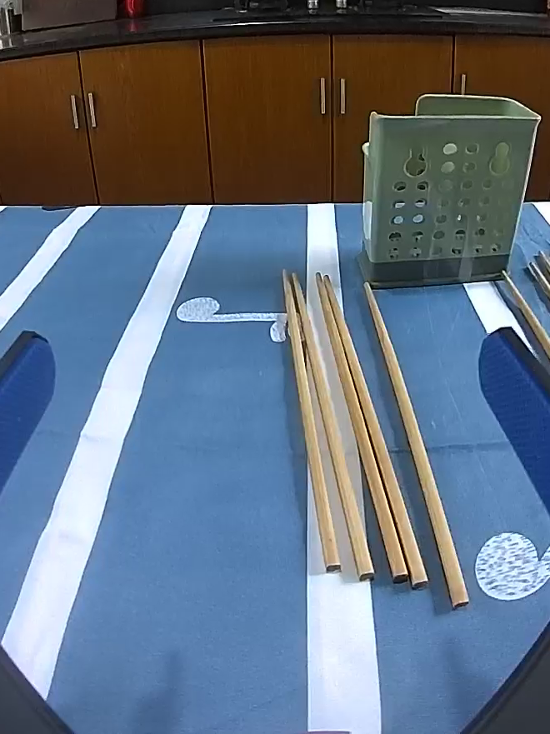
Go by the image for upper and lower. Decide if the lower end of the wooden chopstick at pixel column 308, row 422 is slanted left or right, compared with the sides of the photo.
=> right
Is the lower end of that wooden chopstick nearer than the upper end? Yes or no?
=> yes
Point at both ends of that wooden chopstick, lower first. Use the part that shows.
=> column 332, row 572 and column 285, row 270
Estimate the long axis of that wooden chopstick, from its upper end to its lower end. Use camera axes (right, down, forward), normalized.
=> [0.06, 0.67, -0.74]
